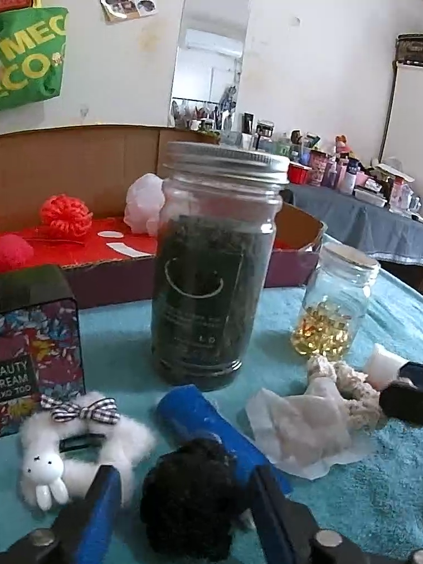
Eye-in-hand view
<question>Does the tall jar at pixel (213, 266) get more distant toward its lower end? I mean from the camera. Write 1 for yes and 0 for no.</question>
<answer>1</answer>
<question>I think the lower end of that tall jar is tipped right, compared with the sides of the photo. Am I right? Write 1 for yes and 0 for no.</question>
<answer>0</answer>
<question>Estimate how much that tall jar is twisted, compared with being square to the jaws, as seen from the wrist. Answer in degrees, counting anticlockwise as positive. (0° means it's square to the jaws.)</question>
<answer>-8</answer>
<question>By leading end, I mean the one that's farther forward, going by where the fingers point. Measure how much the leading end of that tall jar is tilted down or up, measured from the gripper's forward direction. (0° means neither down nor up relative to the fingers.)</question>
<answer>Down by 65 deg</answer>
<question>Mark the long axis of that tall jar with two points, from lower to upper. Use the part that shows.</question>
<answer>(189, 388) and (236, 146)</answer>
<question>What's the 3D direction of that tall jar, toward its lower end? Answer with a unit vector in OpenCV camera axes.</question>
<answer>[-0.18, 0.91, 0.37]</answer>
